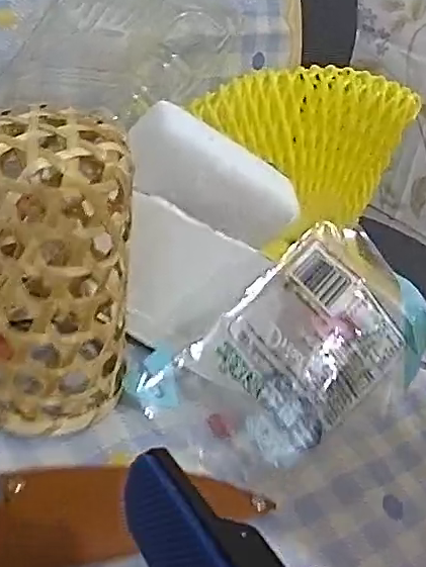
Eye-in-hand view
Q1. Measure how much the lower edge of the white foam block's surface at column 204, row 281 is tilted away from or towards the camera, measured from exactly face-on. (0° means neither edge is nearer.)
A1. 23° away

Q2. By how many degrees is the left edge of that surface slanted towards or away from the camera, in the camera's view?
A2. 15° away

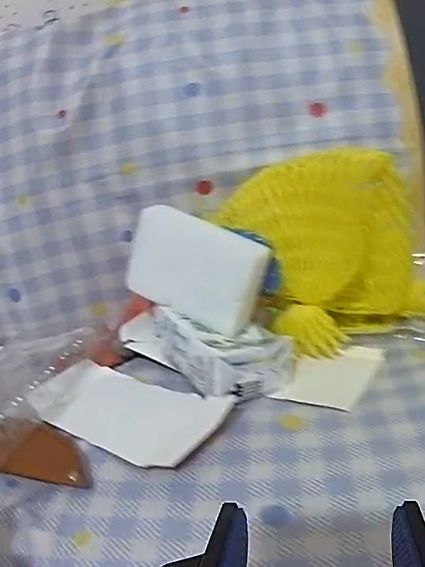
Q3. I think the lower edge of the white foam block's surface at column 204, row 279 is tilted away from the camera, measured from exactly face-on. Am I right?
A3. Yes

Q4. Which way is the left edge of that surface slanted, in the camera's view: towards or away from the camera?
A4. Away

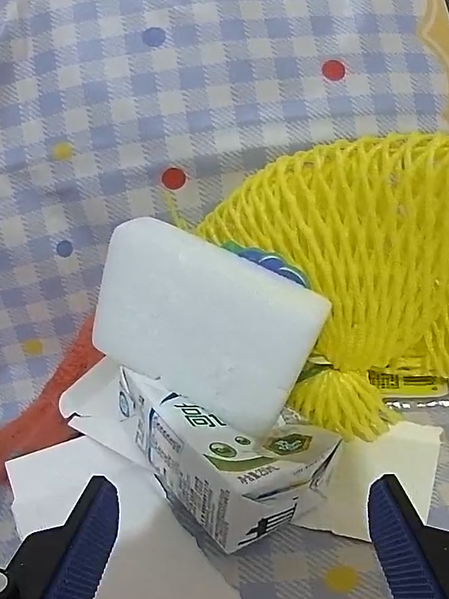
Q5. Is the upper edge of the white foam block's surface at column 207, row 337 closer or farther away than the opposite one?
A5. Closer

